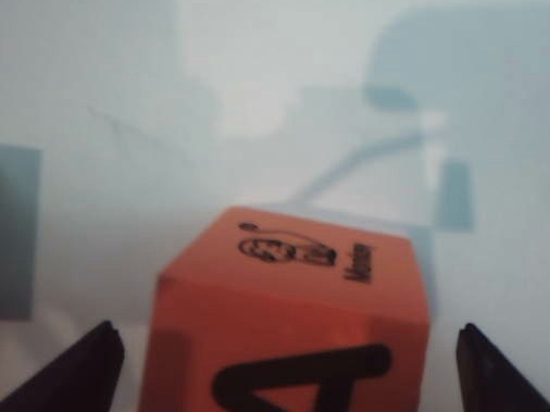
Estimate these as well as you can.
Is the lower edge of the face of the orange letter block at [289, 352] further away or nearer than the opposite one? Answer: Further away
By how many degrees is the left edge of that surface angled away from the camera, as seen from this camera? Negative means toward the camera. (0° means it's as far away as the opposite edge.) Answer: 7
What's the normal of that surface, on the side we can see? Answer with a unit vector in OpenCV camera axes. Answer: (-0.15, 0.16, -0.98)
